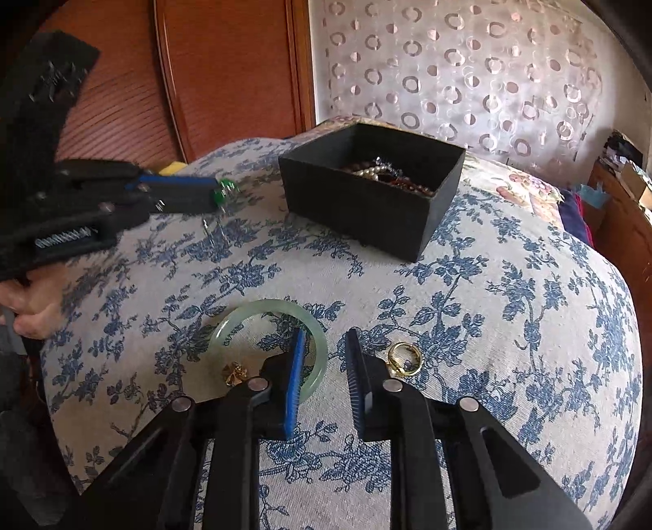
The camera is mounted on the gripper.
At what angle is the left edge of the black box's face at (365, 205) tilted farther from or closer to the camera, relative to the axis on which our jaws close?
37° farther from the camera.
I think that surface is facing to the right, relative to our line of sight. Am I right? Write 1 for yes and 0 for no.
0
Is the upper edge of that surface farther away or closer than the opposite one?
Closer.
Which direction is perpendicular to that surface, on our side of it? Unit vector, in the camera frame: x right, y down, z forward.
x=-0.60, y=0.61, z=-0.52
